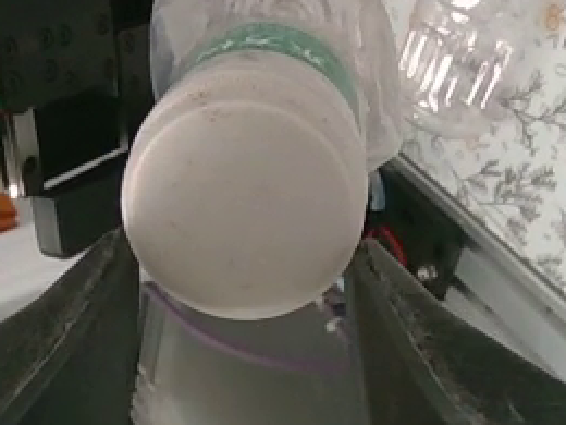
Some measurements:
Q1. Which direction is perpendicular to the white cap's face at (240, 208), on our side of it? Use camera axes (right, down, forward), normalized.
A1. x=-0.02, y=0.38, z=-0.92

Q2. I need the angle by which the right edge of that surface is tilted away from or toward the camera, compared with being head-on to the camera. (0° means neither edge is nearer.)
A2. toward by 4°

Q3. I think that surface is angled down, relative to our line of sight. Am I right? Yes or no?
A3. yes

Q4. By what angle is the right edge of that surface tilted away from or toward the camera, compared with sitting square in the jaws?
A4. toward by 2°

